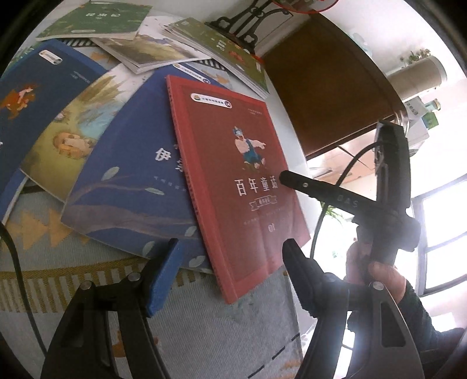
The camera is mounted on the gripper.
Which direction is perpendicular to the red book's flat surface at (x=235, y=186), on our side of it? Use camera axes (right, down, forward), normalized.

x=0.63, y=-0.28, z=-0.73

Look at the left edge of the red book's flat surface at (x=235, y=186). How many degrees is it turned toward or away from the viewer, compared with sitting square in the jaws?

Toward the viewer by 37 deg.

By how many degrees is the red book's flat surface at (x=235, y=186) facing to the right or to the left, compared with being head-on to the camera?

To the right by 41 deg.

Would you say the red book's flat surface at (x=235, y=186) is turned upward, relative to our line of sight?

Yes.

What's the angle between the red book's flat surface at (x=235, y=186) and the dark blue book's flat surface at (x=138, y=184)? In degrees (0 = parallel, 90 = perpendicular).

2 deg.

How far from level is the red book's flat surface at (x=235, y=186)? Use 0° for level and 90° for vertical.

1 deg.

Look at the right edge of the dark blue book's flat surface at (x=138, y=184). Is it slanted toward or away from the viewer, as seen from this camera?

Away from the viewer.

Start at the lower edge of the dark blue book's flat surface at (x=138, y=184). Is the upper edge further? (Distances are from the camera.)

Yes.

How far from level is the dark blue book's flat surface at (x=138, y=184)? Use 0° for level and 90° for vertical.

2 deg.

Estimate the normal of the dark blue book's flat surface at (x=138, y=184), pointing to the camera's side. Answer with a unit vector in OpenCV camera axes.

x=0.64, y=-0.30, z=-0.70

